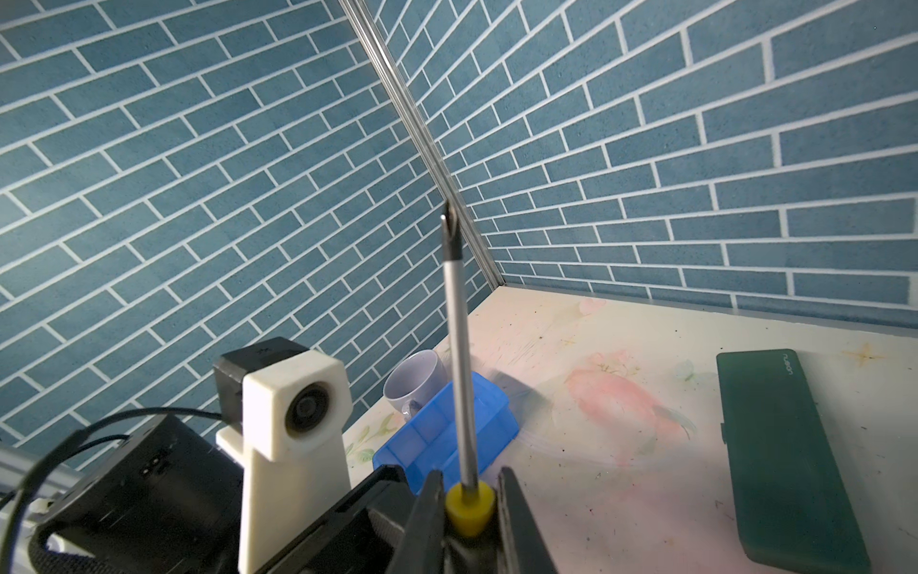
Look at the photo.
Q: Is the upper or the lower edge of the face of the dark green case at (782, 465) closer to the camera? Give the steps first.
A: Normal (right, down, forward): (-0.48, -0.79, -0.37)
Result: The lower edge.
